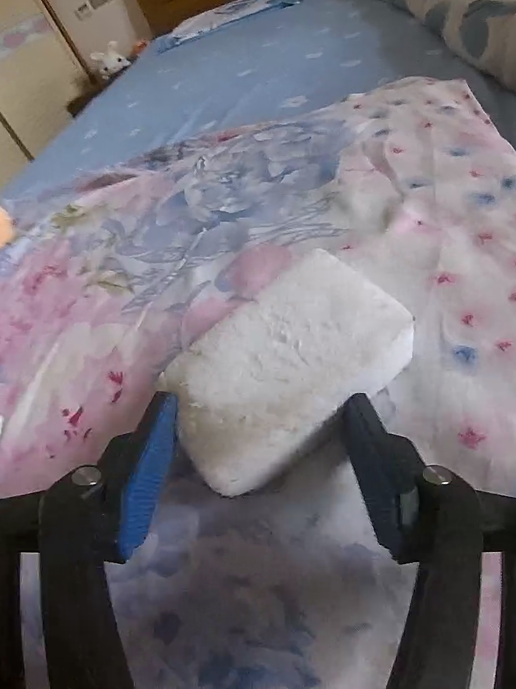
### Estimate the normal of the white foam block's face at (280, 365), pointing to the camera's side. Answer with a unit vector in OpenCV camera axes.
(-0.28, -0.45, -0.85)

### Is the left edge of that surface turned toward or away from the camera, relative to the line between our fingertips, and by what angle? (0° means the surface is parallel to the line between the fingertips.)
Away from the camera by 17 degrees

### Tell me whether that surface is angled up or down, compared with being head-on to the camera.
Up

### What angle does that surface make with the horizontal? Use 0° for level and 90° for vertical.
9 degrees

